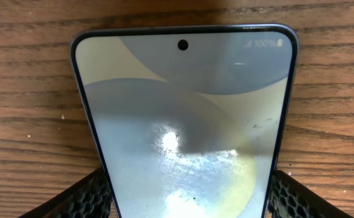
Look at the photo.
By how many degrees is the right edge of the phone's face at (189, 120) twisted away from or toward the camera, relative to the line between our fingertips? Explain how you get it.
Normal (right, down, forward): [-0.08, 0.42, -0.90]
Line between the fingertips: [1.00, 0.01, -0.09]
Result: 0°
